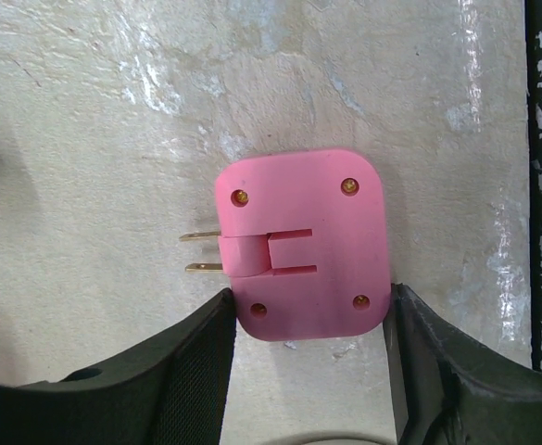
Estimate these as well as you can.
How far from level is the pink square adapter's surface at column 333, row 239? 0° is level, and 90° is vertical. 5 deg.
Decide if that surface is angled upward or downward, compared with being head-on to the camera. Down.
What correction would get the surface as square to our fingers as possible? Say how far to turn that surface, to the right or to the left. Turn it 1 deg right.
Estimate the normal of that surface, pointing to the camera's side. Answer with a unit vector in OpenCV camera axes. (-0.17, 0.18, -0.97)
